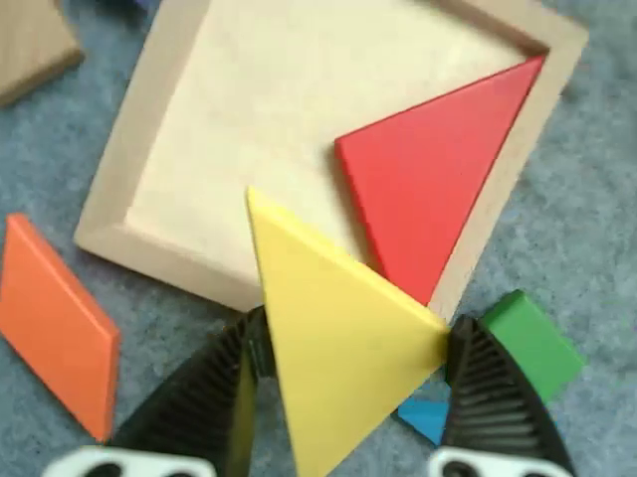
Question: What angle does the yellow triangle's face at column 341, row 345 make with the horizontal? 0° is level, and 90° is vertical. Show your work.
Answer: Normal (right, down, forward): x=0.16, y=0.40, z=-0.90
Up: x=0.02, y=0.15, z=-0.99
Result: 17°.

